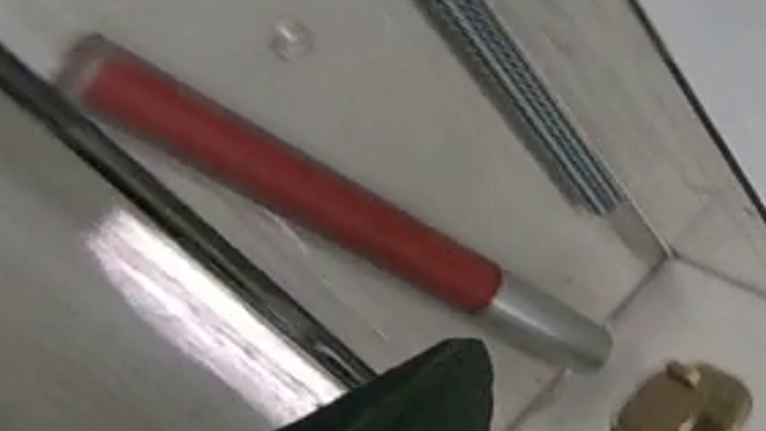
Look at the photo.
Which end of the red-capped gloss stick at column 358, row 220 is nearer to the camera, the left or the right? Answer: left
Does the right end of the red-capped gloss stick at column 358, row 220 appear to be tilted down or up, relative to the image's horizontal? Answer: down
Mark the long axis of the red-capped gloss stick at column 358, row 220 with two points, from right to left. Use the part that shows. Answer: column 606, row 358 and column 66, row 58
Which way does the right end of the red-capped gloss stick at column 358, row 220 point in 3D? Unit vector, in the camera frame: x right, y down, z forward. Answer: x=0.76, y=0.45, z=0.47
